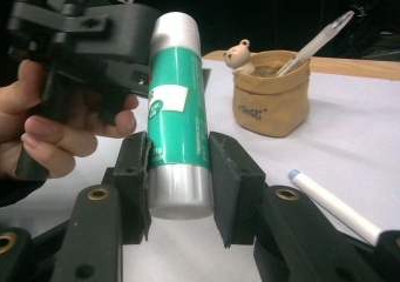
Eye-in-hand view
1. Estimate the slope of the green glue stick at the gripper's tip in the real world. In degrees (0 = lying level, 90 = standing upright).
26°
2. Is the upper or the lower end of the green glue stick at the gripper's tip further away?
The upper end
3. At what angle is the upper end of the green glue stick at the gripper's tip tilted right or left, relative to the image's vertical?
Left by 1°
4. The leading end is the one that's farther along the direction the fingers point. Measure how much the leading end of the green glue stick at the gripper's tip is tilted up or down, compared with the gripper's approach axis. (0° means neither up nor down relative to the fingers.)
Up by 44°
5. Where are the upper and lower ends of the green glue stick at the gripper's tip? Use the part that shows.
(175, 11) and (181, 219)
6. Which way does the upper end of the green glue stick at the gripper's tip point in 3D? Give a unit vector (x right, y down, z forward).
(-0.06, -0.88, 0.46)
